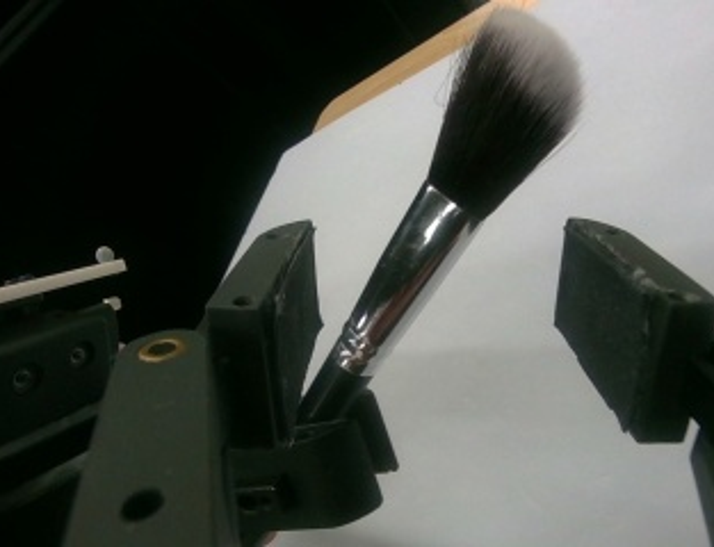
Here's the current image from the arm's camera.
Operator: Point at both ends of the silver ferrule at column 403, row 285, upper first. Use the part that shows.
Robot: column 457, row 200 and column 348, row 370
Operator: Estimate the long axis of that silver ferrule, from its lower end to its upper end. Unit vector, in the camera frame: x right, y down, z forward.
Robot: x=0.48, y=-0.81, z=-0.34
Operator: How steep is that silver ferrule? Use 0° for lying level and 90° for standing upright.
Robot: 14 degrees
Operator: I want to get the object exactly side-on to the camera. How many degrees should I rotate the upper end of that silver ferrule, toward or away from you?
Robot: turn it away from me by 19 degrees
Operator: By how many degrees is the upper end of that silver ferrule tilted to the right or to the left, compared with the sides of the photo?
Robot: right by 33 degrees
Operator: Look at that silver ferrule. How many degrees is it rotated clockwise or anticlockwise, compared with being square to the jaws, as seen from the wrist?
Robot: clockwise by 30 degrees
